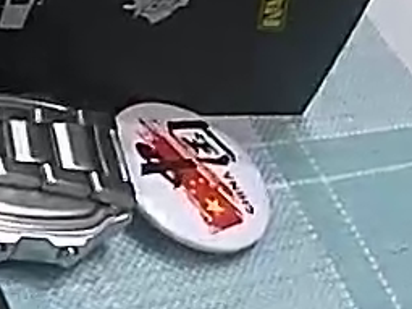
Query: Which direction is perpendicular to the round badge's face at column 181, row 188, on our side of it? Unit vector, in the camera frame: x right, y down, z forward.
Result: x=0.49, y=-0.66, z=-0.57
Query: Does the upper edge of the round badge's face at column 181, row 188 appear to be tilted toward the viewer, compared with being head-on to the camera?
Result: No
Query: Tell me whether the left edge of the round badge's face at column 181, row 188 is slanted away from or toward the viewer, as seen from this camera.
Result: Toward
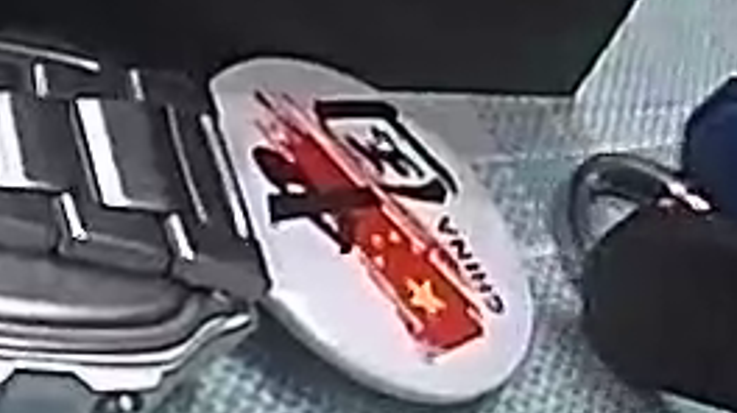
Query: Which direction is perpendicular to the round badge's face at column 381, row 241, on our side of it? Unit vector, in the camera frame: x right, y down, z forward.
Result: x=0.55, y=-0.64, z=-0.54
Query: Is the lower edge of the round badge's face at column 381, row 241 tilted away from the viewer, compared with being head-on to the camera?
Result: No
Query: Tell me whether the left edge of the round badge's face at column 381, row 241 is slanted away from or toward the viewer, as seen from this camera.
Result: Toward
